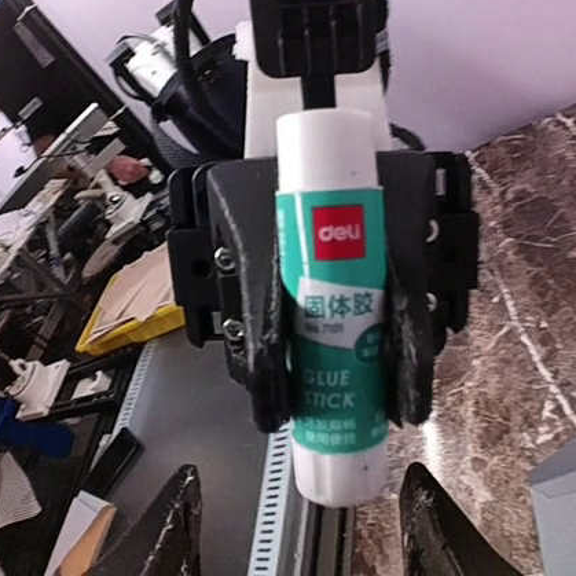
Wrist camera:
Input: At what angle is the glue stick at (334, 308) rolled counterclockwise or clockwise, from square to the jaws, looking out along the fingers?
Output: 2 degrees CCW
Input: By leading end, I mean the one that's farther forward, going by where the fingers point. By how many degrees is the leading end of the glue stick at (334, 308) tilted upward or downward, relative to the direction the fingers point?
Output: 64 degrees up
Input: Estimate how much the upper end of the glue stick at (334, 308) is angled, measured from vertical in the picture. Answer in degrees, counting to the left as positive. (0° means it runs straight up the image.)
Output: 2
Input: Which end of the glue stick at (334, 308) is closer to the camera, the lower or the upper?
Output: Upper
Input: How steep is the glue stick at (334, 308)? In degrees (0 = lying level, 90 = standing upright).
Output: 42 degrees
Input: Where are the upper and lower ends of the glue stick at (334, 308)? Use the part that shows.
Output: (324, 109) and (339, 506)
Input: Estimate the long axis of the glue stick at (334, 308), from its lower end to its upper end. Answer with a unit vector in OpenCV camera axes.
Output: x=-0.04, y=-1.00, z=-0.08
